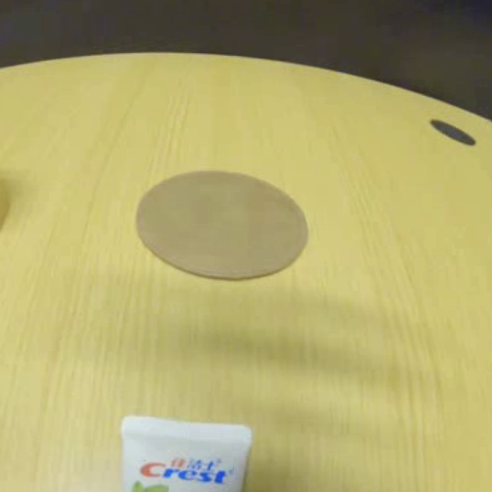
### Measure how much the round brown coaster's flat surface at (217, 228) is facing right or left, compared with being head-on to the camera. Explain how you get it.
Normal (right, down, forward): (0.15, -0.68, -0.72)
Result: 7 degrees right

